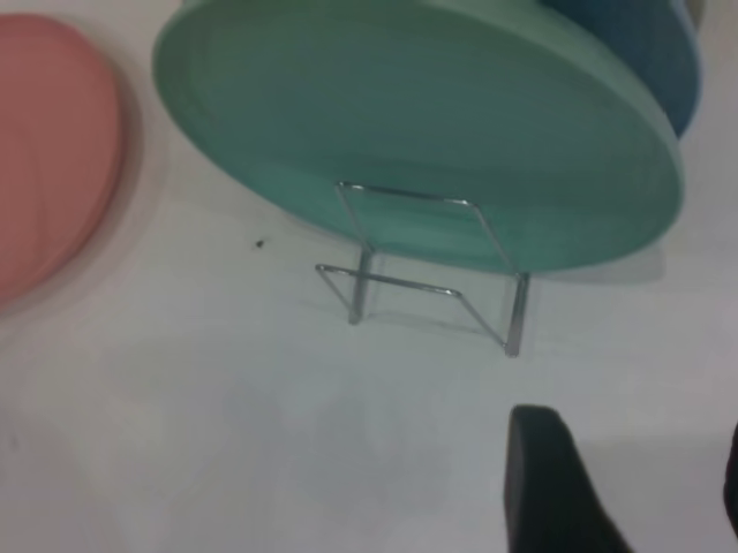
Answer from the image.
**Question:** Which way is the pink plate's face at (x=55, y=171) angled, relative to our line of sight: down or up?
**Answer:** Up.

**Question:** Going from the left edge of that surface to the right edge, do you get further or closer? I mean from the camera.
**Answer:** Closer.

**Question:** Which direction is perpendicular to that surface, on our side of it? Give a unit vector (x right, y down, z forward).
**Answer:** [-0.28, -0.24, -0.93]

